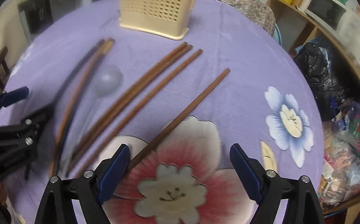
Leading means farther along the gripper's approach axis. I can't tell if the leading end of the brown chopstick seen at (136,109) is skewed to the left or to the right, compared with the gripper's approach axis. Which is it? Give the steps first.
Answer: Ends: upper (201,49); lower (79,174)
Axis, lower to upper (right, down, forward): x=0.55, y=-0.68, z=0.48
Fingers: x=0.00, y=-0.29, z=0.96
Result: right
